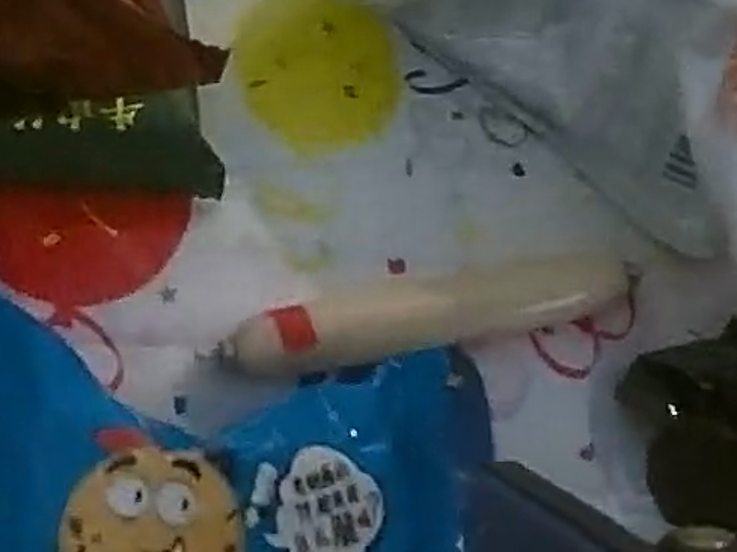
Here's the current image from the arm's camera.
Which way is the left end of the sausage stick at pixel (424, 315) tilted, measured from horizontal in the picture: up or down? down
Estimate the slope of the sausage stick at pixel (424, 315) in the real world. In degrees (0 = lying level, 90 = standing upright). 4°
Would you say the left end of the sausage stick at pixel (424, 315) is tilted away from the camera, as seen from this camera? nope
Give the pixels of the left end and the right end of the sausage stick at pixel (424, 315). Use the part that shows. (216, 353) and (630, 272)
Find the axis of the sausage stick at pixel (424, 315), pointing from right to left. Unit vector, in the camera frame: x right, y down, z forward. x=-0.86, y=0.14, z=-0.48
